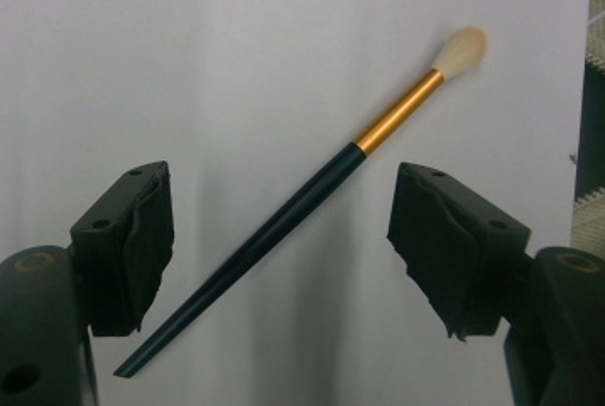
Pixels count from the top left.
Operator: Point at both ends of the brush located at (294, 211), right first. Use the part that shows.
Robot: (482, 32) and (119, 378)
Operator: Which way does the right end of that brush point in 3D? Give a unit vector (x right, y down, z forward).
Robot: (0.72, -0.69, 0.06)
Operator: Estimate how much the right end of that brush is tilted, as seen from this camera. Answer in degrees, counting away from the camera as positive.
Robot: 2
